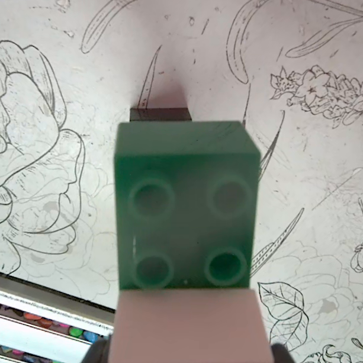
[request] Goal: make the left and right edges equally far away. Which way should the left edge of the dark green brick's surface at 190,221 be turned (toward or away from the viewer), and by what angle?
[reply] turn it 6 deg away from the viewer
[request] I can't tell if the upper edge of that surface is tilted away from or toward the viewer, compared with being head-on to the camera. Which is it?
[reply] toward the viewer
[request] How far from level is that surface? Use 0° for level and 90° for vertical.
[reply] 3 deg
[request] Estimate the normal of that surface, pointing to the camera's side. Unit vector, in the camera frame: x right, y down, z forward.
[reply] x=0.07, y=0.40, z=-0.91
